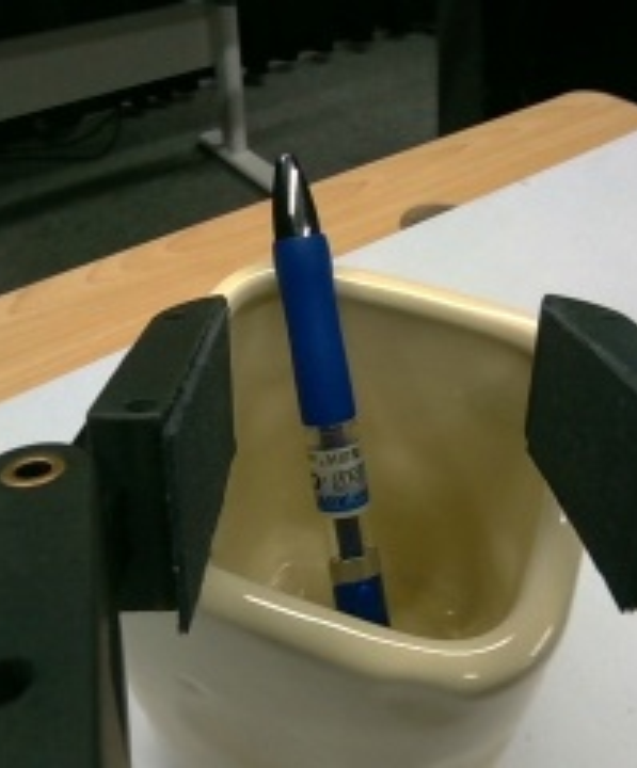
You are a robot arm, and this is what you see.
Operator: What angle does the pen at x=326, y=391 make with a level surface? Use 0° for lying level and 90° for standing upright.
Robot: 58°
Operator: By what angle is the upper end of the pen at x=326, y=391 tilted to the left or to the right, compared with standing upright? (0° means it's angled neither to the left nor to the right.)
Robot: 8° left
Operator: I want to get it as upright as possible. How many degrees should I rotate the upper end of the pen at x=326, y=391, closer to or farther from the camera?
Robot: Turn it 32° closer to the camera
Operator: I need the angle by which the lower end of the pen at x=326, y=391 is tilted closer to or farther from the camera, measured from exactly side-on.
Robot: 11° farther
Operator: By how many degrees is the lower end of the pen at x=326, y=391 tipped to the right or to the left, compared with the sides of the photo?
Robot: 10° right
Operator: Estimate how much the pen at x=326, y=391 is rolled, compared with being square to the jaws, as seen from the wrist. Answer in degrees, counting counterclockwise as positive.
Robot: 10
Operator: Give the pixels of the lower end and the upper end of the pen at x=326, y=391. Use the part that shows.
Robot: x=369, y=628 and x=284, y=155
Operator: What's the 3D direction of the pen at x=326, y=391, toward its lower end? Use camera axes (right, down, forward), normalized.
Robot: x=0.18, y=0.97, z=0.15
